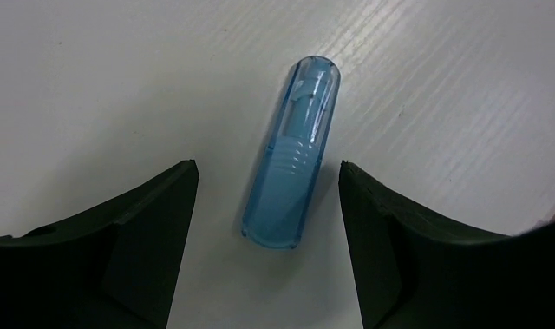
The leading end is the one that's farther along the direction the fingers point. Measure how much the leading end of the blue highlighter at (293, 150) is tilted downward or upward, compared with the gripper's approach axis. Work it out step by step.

Ends: upper (321, 56); lower (264, 246)
Axis, lower to upper (right, down, forward): x=0.29, y=-0.95, z=-0.09
Fingers: x=0.00, y=-0.83, z=0.56
Result: 39 degrees up

